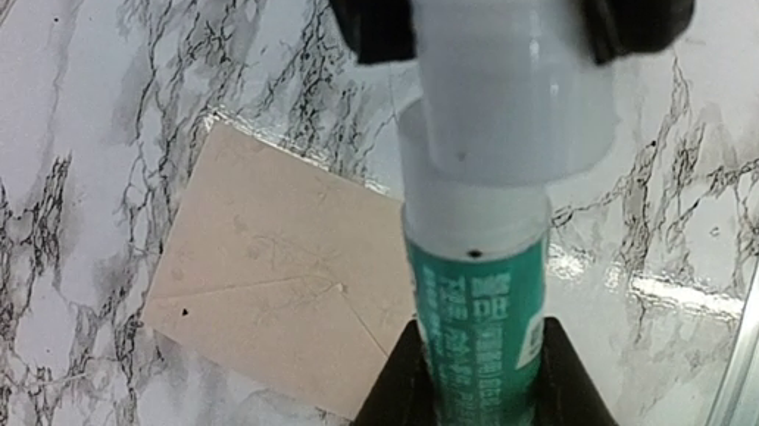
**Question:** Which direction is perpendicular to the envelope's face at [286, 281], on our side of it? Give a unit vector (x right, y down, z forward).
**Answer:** [-0.04, -0.01, -1.00]

